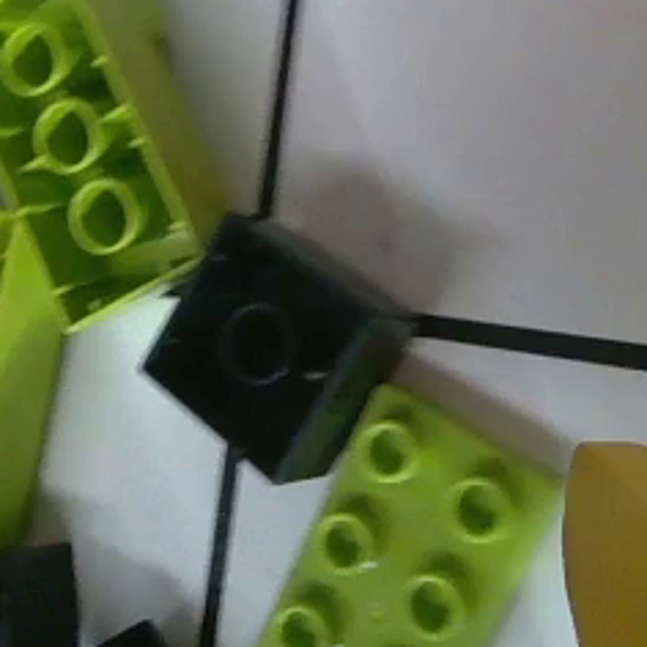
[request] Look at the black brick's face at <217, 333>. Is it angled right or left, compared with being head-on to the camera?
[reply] Left
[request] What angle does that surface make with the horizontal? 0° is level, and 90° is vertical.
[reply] 2°
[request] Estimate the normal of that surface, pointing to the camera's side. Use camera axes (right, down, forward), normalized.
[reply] (-0.42, 0.00, -0.91)
